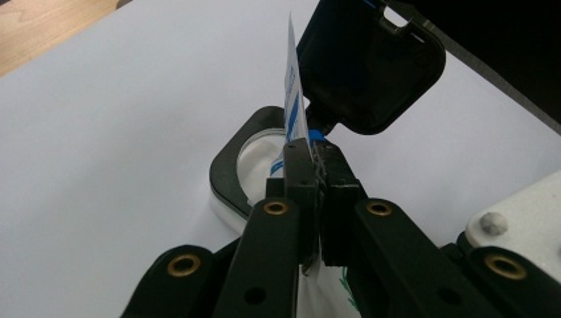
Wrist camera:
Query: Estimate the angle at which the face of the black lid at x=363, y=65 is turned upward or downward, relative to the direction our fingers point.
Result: 24° downward
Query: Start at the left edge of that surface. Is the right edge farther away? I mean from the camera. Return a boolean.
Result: False
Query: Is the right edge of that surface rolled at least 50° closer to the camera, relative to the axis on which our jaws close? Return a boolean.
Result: False
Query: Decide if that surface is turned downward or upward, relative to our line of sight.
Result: Downward
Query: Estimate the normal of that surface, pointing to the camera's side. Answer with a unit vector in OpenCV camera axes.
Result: (-0.48, 0.58, -0.65)
